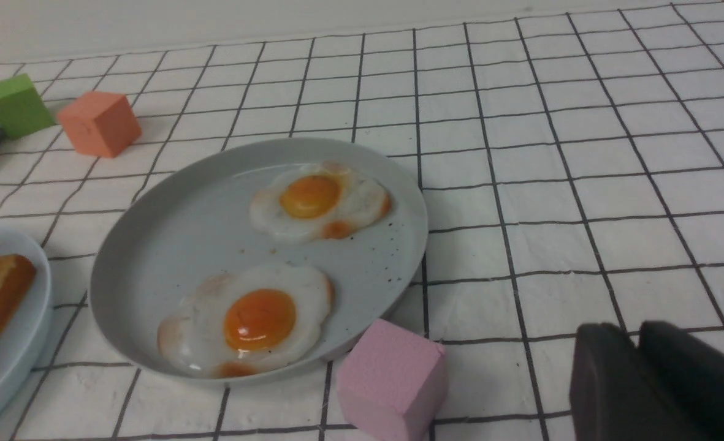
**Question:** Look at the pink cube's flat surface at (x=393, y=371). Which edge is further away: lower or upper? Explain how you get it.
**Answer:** Normal (right, down, forward): [-0.17, -0.72, -0.67]
Result: Upper

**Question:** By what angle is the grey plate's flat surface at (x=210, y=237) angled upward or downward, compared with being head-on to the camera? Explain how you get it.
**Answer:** Normal (right, down, forward): [-0.14, -0.76, -0.64]
Result: 51° up

